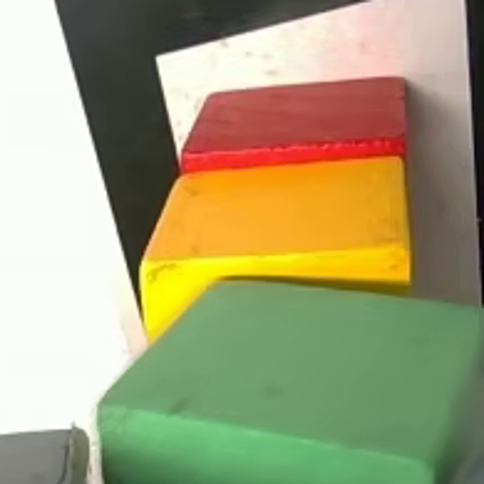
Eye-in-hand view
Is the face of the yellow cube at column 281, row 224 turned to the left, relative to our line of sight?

yes

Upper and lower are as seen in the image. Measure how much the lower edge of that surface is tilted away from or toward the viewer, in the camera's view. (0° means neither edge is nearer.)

68 deg toward the viewer

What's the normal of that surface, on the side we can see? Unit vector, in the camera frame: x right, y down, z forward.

x=-0.09, y=-0.92, z=-0.39

